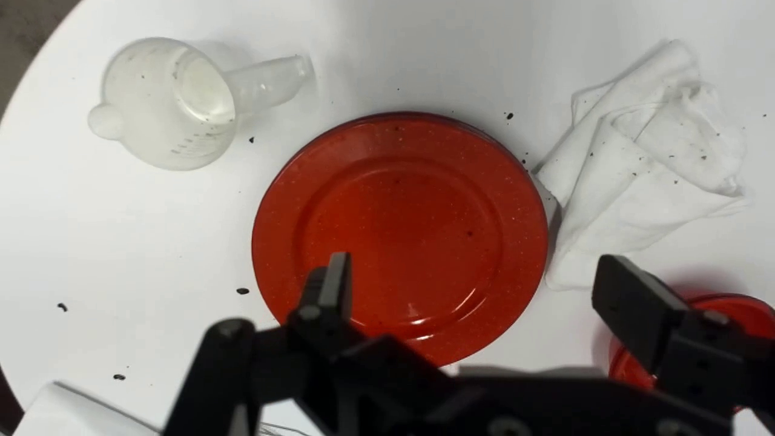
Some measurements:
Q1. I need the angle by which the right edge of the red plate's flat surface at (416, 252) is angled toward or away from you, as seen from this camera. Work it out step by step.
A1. Normal (right, down, forward): [-0.01, 0.43, -0.90]
Result: away from me by 3°

